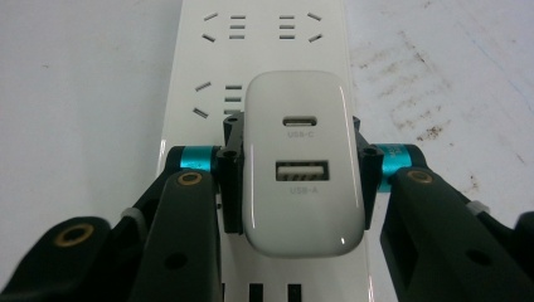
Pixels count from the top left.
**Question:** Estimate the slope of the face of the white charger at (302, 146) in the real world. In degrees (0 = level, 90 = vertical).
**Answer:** 4 deg

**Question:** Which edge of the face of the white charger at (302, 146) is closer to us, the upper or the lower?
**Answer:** The lower edge

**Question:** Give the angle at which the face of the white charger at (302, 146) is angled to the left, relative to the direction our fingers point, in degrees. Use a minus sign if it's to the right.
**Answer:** 5

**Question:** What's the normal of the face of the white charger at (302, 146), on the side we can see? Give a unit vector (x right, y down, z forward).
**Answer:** [-0.05, -0.39, -0.92]

